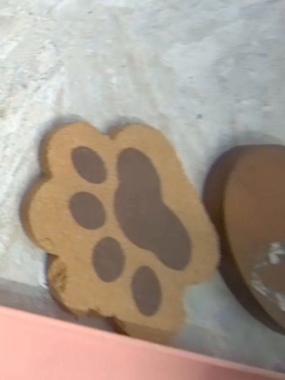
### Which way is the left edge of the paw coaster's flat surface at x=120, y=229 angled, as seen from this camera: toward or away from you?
toward

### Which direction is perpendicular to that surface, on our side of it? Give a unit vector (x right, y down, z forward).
[0.77, -0.03, -0.63]

